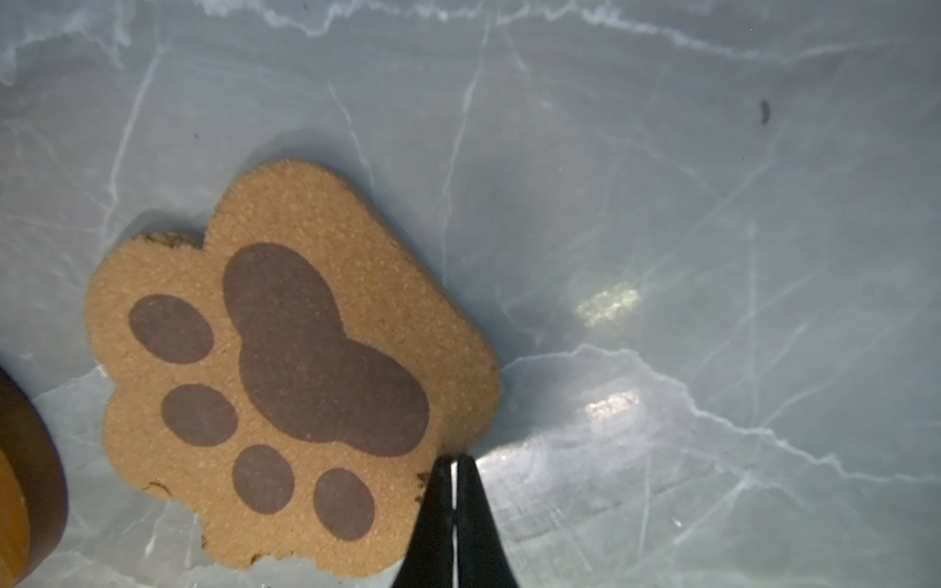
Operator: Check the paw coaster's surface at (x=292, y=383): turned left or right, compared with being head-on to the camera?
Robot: left
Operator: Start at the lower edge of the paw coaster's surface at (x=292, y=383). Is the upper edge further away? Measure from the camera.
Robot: no
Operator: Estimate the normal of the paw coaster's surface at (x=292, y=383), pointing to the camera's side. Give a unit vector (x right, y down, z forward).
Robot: x=-0.07, y=0.27, z=-0.96
